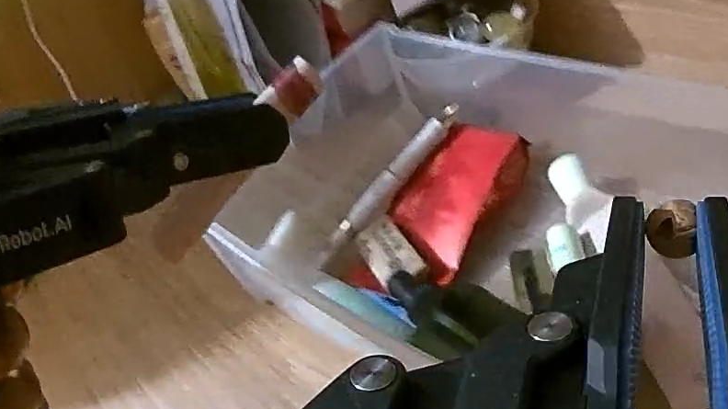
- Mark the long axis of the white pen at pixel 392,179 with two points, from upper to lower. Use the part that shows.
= 458,106 and 330,253
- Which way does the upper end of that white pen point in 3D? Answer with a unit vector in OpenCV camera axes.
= (0.67, -0.74, 0.06)
